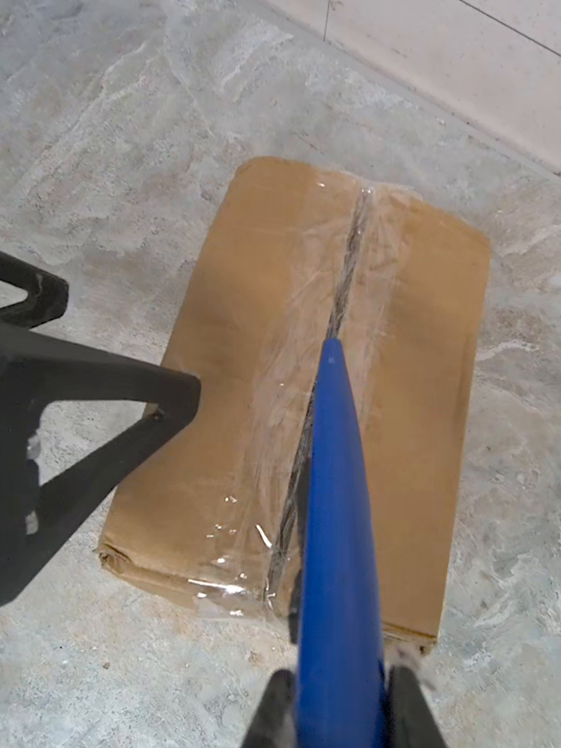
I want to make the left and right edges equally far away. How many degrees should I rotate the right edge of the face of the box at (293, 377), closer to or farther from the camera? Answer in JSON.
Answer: {"turn": "closer", "degrees": 3}
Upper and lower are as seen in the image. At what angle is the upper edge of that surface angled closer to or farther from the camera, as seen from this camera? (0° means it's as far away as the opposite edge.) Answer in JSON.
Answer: {"direction": "farther", "degrees": 21}
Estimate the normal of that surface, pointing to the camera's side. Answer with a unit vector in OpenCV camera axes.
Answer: x=0.03, y=-0.36, z=-0.93
